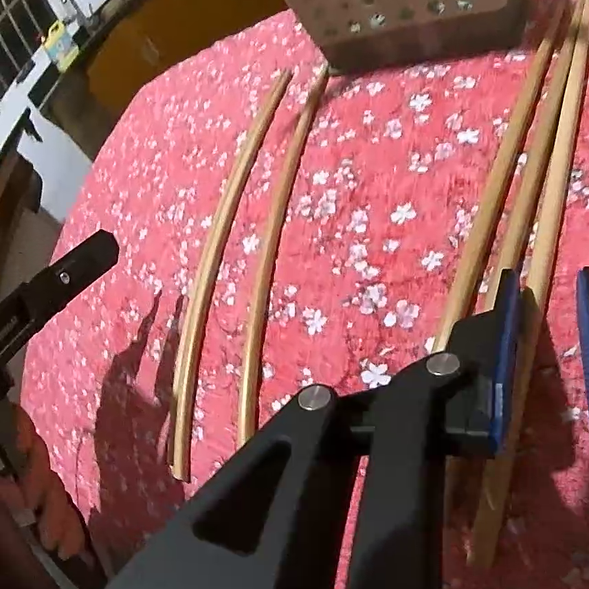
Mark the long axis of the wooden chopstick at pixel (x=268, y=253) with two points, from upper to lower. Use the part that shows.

(x=326, y=64) and (x=247, y=449)

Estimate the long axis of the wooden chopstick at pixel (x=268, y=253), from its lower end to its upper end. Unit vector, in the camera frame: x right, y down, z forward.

x=0.17, y=-0.91, z=0.37

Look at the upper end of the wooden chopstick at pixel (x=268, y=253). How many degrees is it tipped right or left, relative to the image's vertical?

Right by 12 degrees

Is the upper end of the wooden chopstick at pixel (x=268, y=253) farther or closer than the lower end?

Farther

